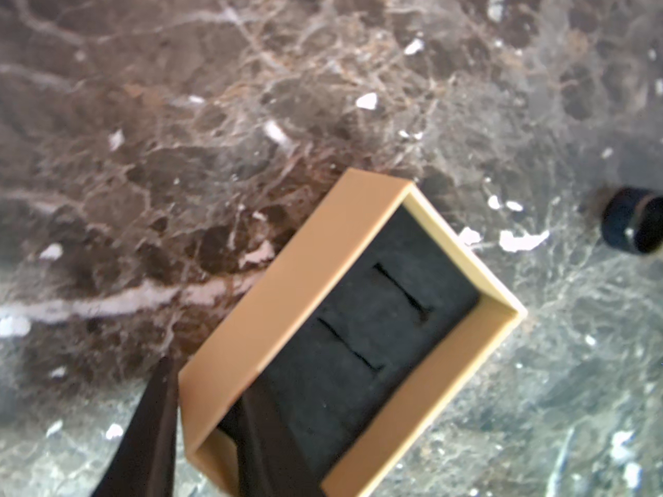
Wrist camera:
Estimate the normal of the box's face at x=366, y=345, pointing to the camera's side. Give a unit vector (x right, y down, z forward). [0.34, 0.32, -0.89]
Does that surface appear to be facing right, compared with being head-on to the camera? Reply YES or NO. YES
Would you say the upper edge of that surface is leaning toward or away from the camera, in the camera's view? Toward
